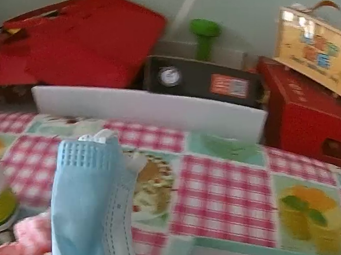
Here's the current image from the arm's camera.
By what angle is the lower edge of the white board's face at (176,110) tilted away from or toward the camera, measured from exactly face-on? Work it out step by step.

Normal (right, down, forward): (-0.12, 0.31, -0.94)
Result: 15° away from the camera

